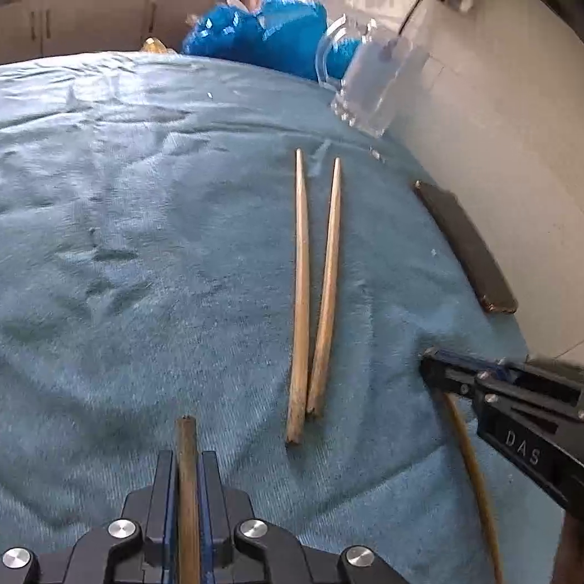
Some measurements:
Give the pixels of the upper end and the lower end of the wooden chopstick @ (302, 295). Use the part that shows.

(297, 149) and (292, 443)

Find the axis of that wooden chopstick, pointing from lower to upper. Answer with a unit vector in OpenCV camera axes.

[0.04, -0.78, 0.63]

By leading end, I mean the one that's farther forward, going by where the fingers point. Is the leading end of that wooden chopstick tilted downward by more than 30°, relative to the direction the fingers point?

No

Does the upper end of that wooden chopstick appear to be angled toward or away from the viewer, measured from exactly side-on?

Away from the viewer

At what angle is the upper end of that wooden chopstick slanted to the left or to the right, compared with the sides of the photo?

1° to the right

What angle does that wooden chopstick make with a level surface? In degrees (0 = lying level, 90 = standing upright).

0°

